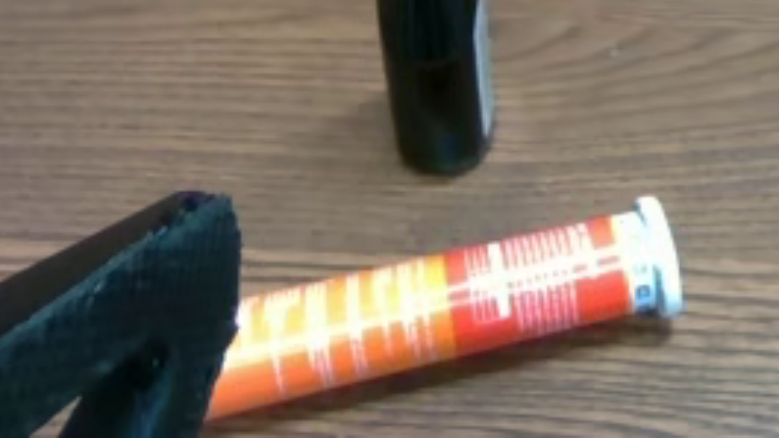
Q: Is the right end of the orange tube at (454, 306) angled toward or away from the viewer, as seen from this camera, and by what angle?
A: Toward by 3 deg
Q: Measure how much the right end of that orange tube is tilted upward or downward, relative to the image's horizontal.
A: Up by 13 deg
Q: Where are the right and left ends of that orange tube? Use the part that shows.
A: (674, 253) and (204, 364)
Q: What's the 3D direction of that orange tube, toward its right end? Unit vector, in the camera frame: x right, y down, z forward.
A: (0.98, -0.17, -0.10)
